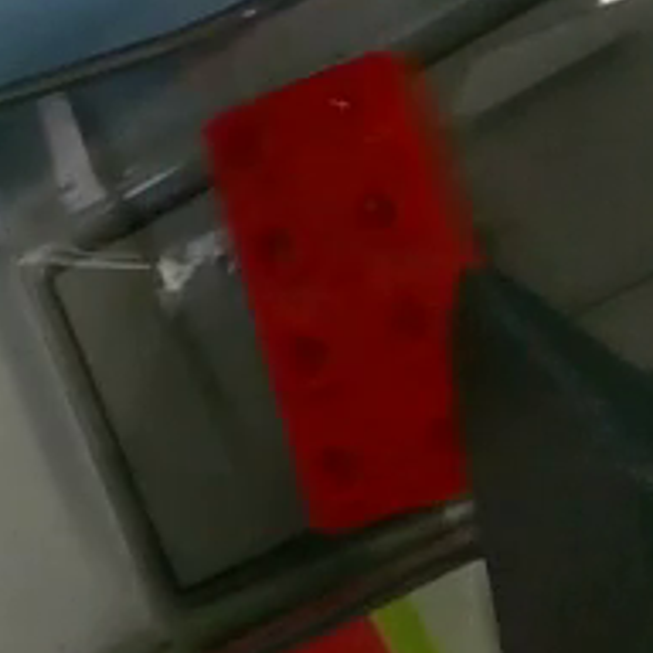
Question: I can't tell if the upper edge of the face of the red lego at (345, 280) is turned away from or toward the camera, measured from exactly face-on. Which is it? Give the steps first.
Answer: Normal (right, down, forward): (-0.21, -0.11, -0.97)
Result: away

